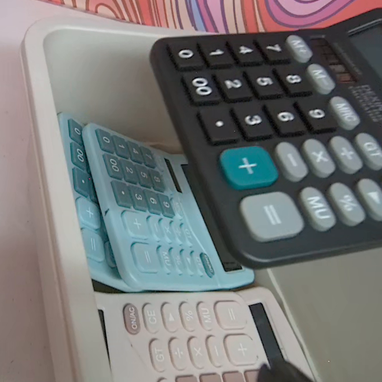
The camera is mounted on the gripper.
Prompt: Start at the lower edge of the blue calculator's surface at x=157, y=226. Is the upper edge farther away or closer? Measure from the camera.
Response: Farther away.

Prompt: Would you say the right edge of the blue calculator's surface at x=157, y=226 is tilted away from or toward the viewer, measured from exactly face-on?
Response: Away.

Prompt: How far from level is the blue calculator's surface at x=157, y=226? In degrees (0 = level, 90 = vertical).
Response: 22 deg.

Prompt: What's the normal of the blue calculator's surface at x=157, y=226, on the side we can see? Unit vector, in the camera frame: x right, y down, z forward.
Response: (0.77, -0.41, -0.50)

